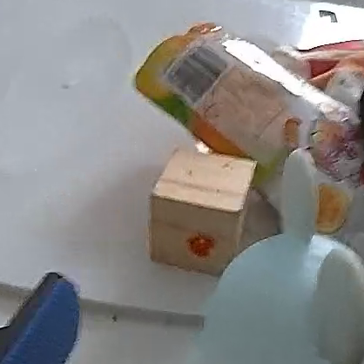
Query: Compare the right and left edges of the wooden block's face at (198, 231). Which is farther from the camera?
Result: The left edge.
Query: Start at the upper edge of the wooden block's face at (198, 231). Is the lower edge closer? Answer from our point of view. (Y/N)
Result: N
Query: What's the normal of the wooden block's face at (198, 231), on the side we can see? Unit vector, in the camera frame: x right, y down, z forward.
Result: x=-0.26, y=0.53, z=-0.81
